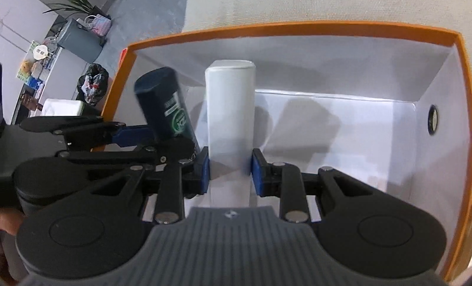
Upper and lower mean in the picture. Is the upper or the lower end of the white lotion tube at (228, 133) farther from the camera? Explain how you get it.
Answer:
Ends: upper (228, 60); lower (229, 207)
Axis, lower to upper (right, down, forward): (0.01, -0.91, -0.42)
Result: Lower
